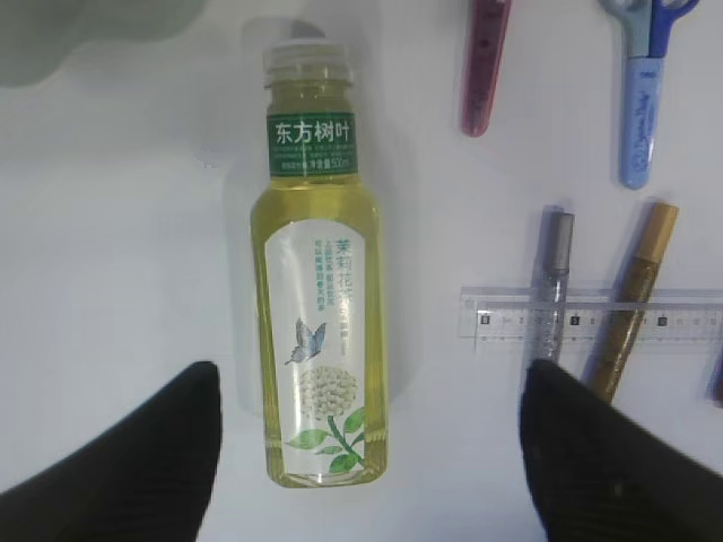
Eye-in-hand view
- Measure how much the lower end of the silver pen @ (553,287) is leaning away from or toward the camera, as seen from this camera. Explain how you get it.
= Ends: lower (544,361); upper (562,212)
Axis, upper to lower (right, down, forward): (-0.06, 0.98, 0.19)
Result: Away by 11 degrees.
